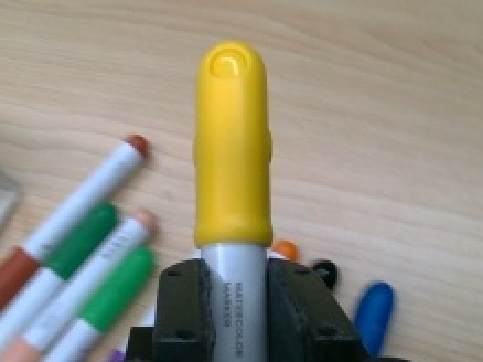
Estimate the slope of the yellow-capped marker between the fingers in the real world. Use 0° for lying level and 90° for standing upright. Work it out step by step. Ends: upper (231, 40); lower (233, 247)
Axis, lower to upper (right, down, forward): (-0.02, -0.95, 0.30)
Up: (-0.07, -0.50, -0.86)
Result: 13°
